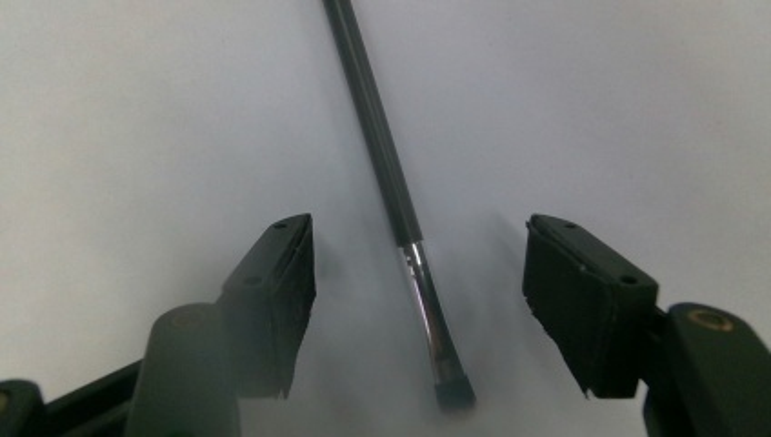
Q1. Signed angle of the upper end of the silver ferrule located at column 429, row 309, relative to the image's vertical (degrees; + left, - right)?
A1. 17

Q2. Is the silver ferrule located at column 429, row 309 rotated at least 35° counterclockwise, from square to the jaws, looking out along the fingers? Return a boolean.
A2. false

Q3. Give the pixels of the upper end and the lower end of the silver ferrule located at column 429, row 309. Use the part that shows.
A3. column 410, row 244 and column 451, row 380

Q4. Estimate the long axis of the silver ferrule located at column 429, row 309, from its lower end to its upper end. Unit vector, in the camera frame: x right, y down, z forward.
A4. x=-0.29, y=-0.96, z=-0.03

